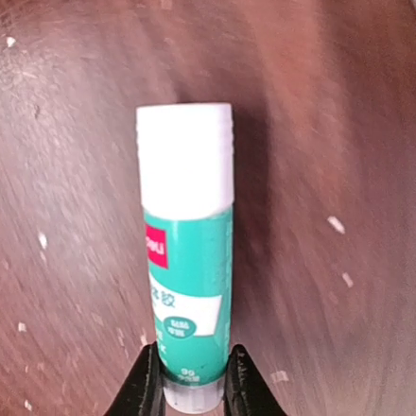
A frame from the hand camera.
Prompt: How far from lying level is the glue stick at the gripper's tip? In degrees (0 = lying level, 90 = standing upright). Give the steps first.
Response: Ends: upper (x=183, y=104); lower (x=195, y=413)
Axis, lower to upper (right, down, forward): [-0.02, -0.96, -0.28]
Up: [0.01, 0.35, -0.94]
Result: 4°

